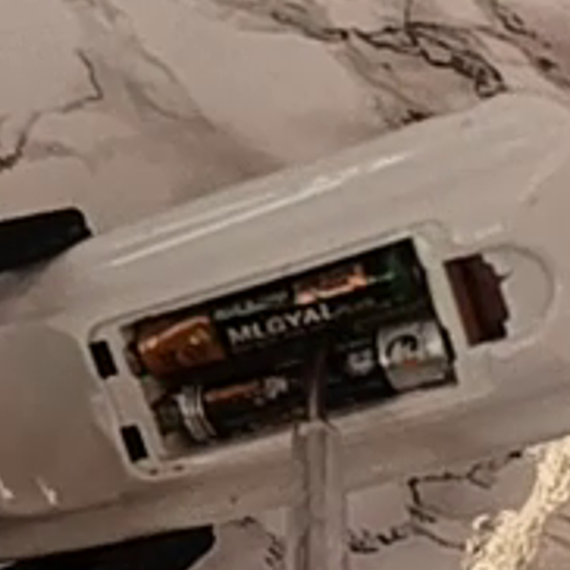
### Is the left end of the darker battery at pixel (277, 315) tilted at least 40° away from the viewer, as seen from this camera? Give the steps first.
Ends: left (132, 358); right (422, 270)
Axis, right to left (right, down, forward): (-0.90, 0.28, 0.34)
Result: No.

